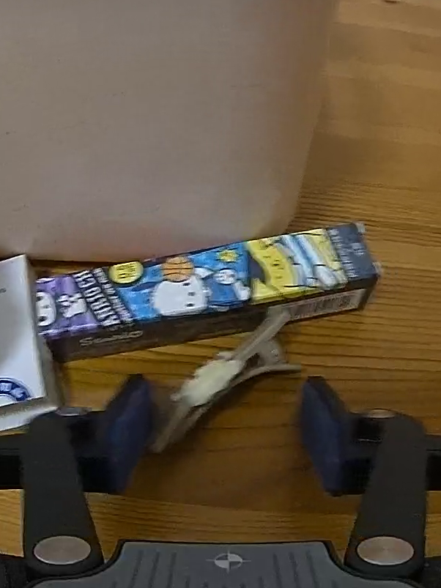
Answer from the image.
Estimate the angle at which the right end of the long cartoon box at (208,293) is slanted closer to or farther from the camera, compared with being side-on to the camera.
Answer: Farther from the camera by 7 deg.
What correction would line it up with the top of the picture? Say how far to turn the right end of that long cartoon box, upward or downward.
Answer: Turn it downward by 11 deg.
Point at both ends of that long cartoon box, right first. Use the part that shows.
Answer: (377,258) and (38,326)
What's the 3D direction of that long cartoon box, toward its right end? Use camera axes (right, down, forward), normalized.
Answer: [0.97, -0.20, 0.13]
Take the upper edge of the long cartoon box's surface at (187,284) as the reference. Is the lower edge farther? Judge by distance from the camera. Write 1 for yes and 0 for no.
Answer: 0
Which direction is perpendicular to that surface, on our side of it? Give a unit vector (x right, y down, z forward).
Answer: [0.01, -0.56, -0.83]
